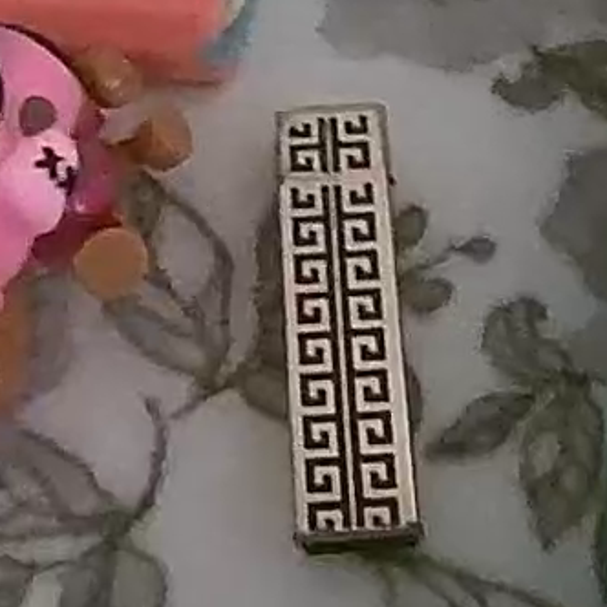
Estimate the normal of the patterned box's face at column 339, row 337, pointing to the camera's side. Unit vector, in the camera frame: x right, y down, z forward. (-0.06, -0.37, -0.92)
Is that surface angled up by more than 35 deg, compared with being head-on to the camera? no
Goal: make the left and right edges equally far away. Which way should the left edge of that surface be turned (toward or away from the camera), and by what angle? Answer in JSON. {"turn": "toward", "degrees": 2}
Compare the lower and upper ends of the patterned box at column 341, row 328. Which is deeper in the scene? upper
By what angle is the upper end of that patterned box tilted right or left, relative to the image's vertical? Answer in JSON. {"direction": "left", "degrees": 5}
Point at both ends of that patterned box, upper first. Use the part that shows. column 322, row 106 and column 361, row 550
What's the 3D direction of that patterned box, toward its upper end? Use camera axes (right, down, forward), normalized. (-0.07, -0.92, 0.38)
